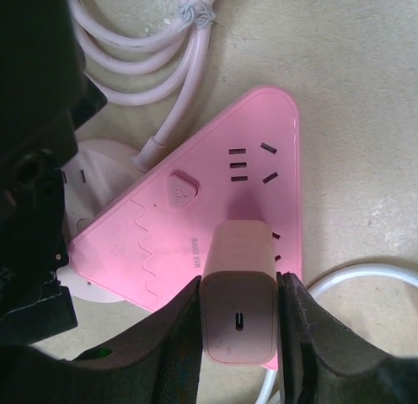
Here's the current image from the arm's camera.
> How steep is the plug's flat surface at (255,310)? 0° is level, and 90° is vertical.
17°
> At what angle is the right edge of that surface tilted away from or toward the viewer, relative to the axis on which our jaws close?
2° away
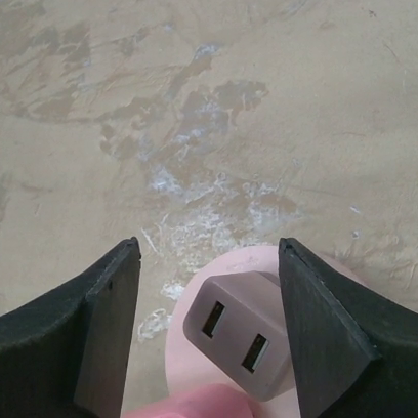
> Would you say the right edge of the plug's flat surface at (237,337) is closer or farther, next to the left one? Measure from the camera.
Closer
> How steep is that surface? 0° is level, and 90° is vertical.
19°
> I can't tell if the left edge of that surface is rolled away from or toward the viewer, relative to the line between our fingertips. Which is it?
Away
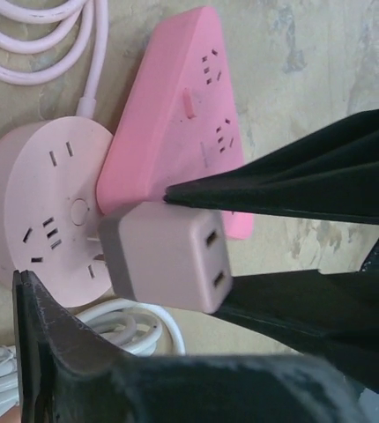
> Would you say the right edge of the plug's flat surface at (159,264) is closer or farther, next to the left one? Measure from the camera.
Closer
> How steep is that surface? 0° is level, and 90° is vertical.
73°
